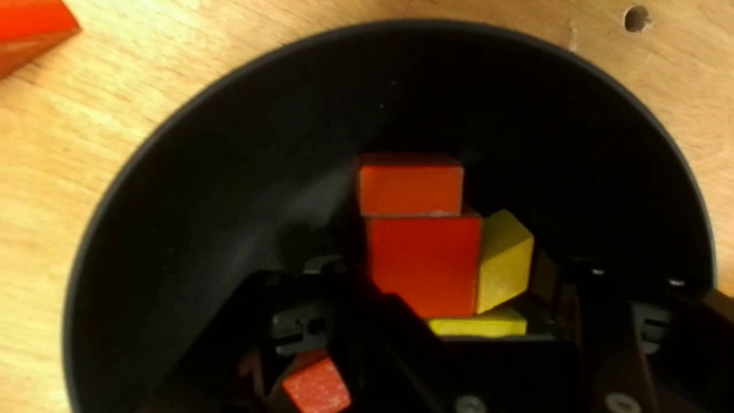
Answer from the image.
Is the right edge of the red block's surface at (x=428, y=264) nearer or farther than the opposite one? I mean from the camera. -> Farther
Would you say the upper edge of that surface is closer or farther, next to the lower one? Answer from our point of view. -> Closer
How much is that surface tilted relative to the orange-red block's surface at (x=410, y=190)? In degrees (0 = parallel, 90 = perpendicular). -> 3 degrees
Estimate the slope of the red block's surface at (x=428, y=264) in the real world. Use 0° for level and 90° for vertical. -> 2 degrees
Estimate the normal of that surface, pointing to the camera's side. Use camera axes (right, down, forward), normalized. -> x=0.10, y=0.24, z=-0.97
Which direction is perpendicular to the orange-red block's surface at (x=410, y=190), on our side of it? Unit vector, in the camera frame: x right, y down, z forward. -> x=0.07, y=0.29, z=-0.95
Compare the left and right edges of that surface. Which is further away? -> Right
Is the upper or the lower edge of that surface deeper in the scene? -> Lower
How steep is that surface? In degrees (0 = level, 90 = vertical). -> 3 degrees
